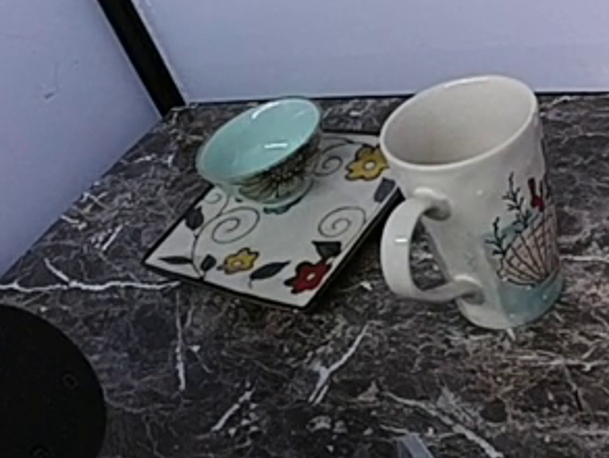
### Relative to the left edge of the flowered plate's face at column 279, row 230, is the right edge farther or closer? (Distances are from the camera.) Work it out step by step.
Normal (right, down, forward): x=-0.36, y=-0.74, z=-0.56
Result: Closer.

